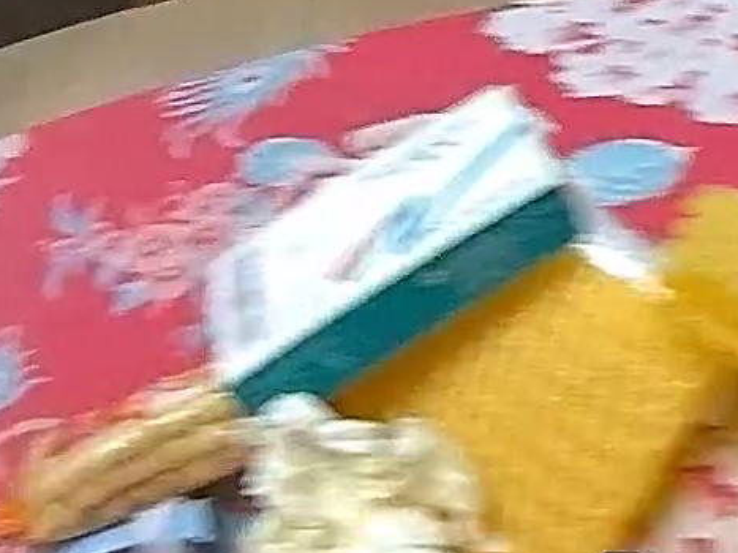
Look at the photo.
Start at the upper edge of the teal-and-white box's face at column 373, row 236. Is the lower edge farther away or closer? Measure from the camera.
Closer.
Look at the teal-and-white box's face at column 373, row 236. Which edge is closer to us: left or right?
Right.
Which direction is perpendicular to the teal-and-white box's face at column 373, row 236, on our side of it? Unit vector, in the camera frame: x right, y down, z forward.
[-0.50, -0.65, -0.57]
